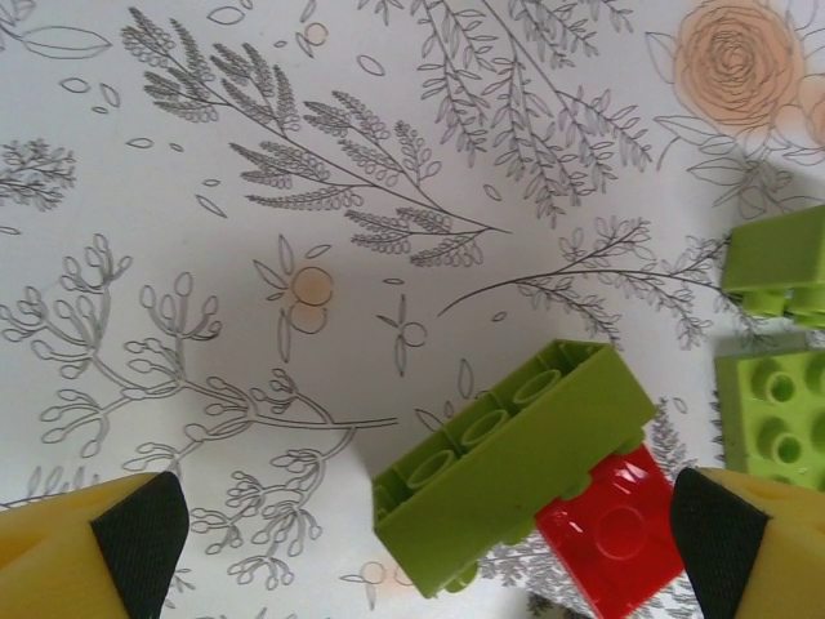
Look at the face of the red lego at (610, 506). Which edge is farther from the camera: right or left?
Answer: right
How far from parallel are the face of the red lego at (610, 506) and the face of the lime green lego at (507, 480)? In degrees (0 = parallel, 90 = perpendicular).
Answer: 2 deg
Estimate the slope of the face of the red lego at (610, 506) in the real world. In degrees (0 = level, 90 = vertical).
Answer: 4 deg
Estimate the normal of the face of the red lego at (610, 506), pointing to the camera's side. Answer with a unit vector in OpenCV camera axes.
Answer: (0.09, 0.04, -1.00)
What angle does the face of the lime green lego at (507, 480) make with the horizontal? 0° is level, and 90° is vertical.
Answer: 4 deg
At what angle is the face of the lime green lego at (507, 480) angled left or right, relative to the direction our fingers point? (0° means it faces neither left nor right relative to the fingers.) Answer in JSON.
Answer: {"direction": "right", "degrees": 5}
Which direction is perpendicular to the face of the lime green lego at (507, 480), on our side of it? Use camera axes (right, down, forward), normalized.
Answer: (0.06, 0.03, -1.00)
